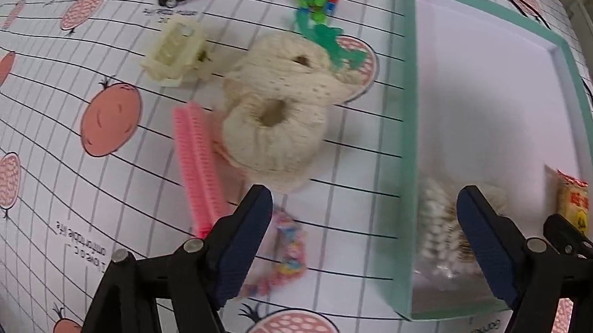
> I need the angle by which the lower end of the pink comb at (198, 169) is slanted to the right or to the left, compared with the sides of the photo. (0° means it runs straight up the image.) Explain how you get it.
Ends: lower (216, 235); upper (186, 103)
Result: 13° right.
